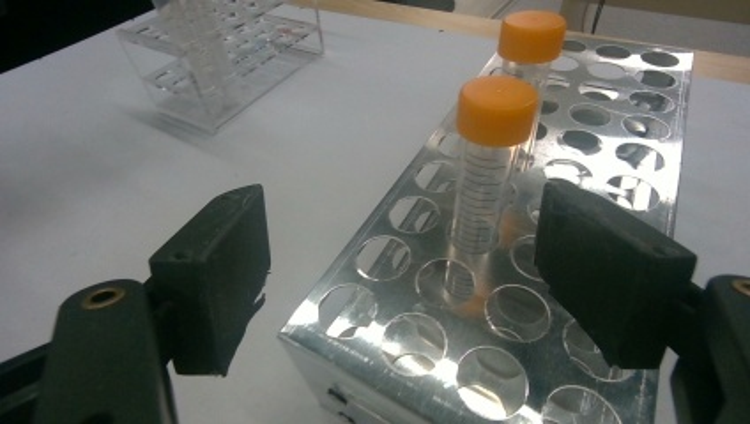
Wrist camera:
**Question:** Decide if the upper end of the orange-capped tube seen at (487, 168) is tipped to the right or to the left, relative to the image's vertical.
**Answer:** to the right

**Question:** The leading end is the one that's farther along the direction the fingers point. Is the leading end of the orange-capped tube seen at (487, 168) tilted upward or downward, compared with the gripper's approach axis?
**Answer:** downward

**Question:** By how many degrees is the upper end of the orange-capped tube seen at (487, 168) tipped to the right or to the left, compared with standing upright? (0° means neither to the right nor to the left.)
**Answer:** 1° to the left

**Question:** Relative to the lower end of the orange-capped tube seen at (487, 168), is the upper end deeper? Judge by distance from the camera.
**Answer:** no

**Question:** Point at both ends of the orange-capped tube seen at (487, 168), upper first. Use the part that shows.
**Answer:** (503, 77) and (472, 254)

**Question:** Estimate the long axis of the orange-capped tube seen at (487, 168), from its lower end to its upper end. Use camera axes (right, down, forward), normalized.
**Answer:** [-0.07, -0.69, -0.72]

